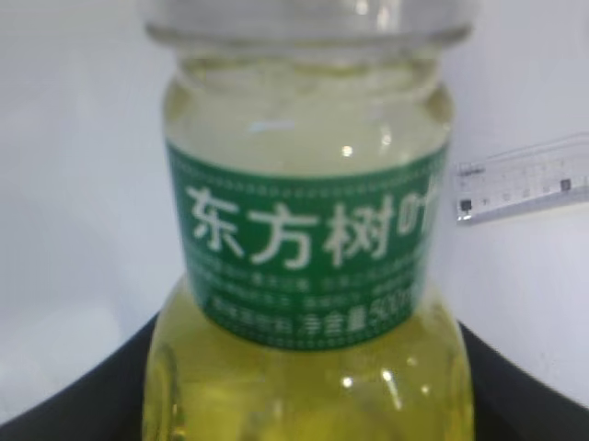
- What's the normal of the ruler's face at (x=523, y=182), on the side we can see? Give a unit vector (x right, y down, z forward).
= (0.10, 0.06, -0.99)
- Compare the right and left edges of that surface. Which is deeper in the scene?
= the right edge
